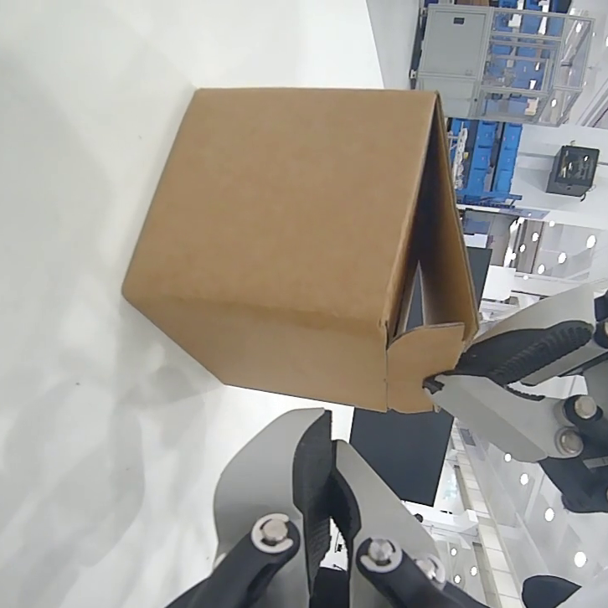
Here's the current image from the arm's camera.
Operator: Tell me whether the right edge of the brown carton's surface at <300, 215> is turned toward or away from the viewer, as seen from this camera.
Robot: toward the viewer
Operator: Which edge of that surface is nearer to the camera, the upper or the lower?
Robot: the lower edge
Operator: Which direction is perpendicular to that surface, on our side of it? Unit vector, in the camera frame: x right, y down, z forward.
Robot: [-0.18, -0.48, -0.86]
